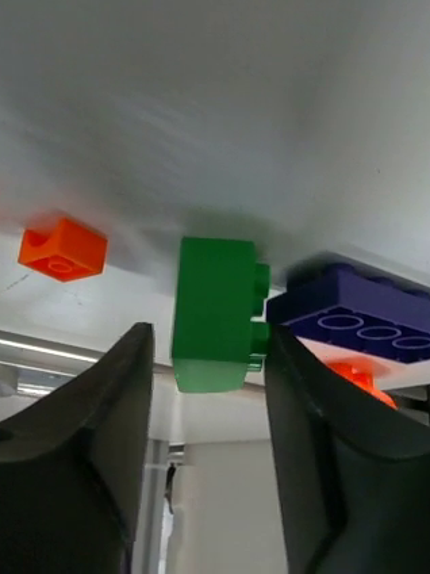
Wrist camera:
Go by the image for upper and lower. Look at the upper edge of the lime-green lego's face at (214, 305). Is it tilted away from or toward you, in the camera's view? away
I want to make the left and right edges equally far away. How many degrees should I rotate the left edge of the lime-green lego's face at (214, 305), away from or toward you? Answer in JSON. {"turn": "away", "degrees": 3}
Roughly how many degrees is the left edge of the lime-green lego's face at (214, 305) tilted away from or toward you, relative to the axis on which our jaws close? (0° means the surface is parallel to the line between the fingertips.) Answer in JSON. {"direction": "toward", "degrees": 2}
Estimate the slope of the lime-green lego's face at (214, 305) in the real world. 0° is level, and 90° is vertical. 81°
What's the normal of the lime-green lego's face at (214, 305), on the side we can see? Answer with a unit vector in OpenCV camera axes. x=0.04, y=-0.20, z=-0.98
